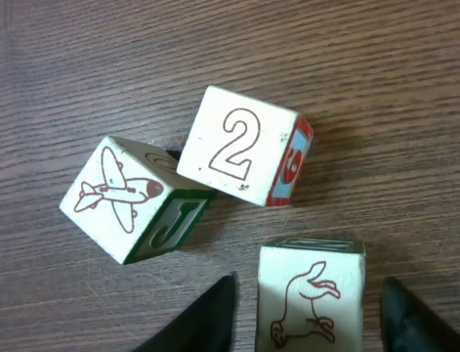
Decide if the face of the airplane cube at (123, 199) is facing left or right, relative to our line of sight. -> left
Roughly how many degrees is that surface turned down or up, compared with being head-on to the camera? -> up by 1 degree
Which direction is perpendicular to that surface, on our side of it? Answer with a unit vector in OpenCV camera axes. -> (-0.40, -0.07, -0.91)
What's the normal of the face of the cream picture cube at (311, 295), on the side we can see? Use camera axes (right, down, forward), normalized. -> (-0.37, -0.07, -0.93)
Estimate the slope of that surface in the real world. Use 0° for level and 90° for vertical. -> 2 degrees
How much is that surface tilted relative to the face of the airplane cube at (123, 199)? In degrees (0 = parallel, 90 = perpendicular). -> 2 degrees
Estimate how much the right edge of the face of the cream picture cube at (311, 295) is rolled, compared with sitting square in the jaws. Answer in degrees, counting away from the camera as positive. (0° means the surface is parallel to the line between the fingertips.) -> -7
